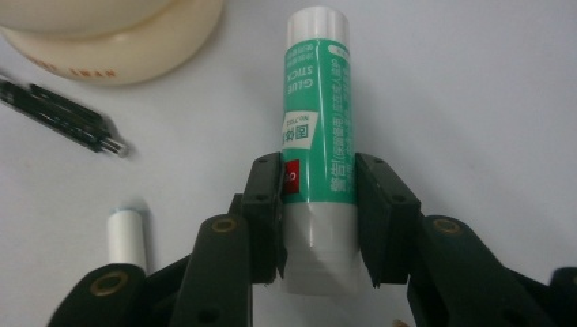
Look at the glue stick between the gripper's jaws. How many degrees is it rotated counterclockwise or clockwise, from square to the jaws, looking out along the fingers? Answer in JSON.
{"direction": "none", "degrees": 0}

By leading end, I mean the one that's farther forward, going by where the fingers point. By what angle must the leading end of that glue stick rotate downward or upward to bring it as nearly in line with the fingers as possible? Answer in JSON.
{"turn": "down", "degrees": 63}

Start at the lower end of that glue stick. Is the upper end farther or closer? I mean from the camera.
Farther

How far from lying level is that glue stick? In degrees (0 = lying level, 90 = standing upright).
8°

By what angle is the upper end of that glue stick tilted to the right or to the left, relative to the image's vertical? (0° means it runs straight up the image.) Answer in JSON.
{"direction": "left", "degrees": 1}

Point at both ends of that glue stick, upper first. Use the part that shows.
x=316, y=7 and x=319, y=295

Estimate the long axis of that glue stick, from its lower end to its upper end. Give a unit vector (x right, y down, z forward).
(0.00, -0.99, 0.15)

